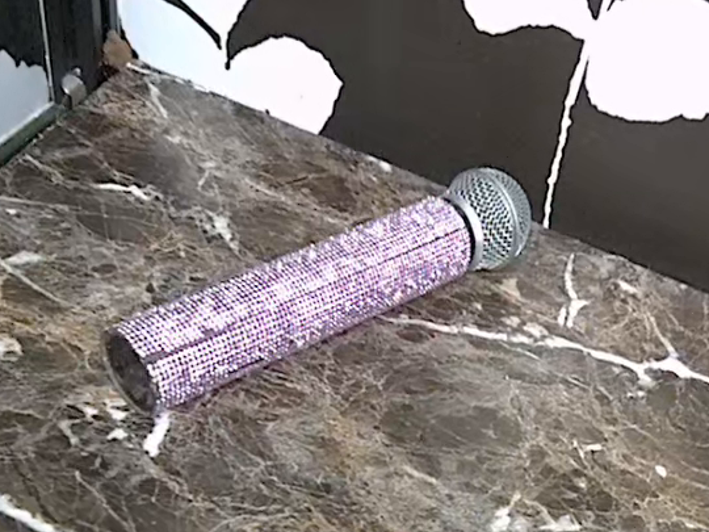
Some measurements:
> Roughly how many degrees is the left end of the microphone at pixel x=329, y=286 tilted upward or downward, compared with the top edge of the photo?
downward by 24 deg
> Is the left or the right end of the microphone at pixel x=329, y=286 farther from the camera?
the right end
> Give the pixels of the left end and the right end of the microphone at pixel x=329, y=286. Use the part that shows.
x=116, y=379 and x=527, y=199
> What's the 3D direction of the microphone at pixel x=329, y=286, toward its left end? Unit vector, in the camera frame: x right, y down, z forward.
(-0.76, 0.32, -0.57)
